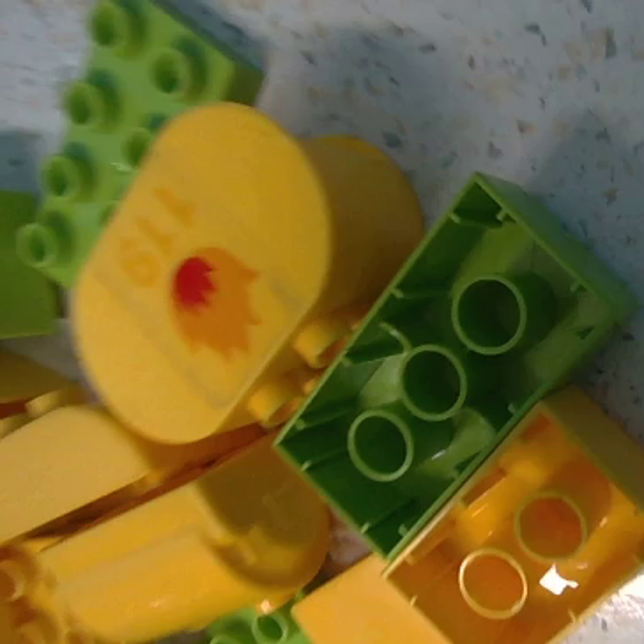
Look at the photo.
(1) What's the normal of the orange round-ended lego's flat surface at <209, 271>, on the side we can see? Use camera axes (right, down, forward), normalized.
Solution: x=-0.56, y=0.09, z=-0.82
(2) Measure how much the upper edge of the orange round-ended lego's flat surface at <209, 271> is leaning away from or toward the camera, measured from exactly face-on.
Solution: Toward by 4°.
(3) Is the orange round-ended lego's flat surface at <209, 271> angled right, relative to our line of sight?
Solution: No.
